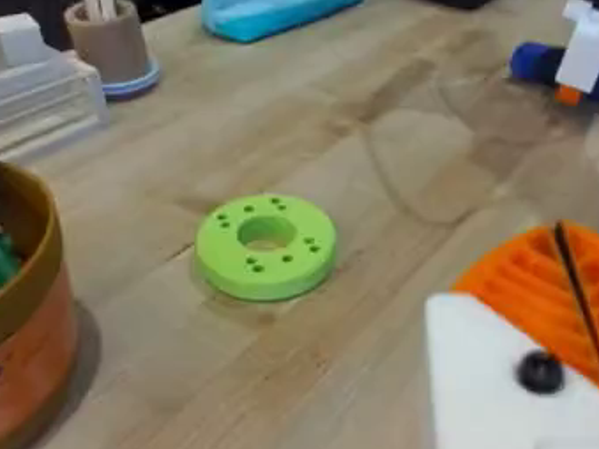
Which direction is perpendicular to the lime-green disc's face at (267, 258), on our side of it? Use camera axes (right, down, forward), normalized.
(-0.03, -0.77, -0.64)
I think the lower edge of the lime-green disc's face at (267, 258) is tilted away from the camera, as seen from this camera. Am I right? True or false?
false
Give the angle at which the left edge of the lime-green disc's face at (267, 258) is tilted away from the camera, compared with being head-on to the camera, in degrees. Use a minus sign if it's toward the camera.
5
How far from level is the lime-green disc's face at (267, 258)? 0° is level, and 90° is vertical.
1 deg
